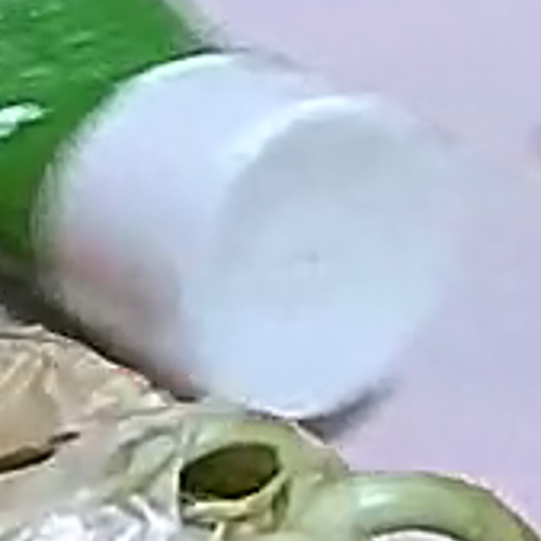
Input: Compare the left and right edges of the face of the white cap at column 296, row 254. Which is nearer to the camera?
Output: the left edge
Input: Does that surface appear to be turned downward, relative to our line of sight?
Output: yes
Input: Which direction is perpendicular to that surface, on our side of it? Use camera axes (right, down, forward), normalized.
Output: x=0.56, y=0.34, z=-0.76
